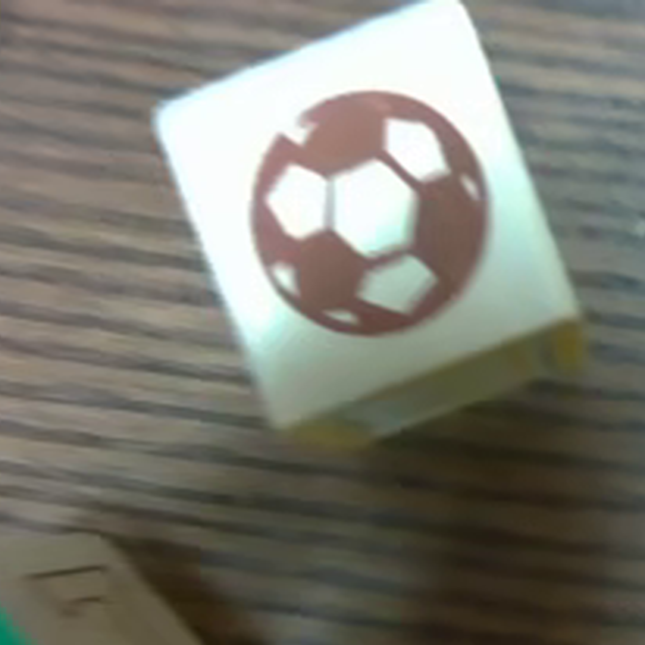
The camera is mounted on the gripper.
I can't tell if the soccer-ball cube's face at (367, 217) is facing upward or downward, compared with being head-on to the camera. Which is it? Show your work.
Normal (right, down, forward): x=-0.27, y=-0.16, z=-0.95
Result: upward
